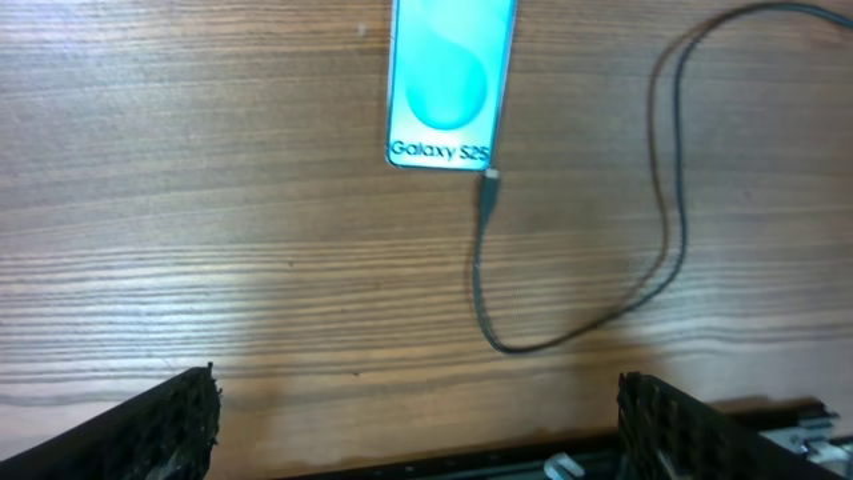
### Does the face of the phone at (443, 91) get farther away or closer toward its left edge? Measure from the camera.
closer

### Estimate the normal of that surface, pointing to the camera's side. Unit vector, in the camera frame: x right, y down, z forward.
[0.10, 0.40, -0.91]

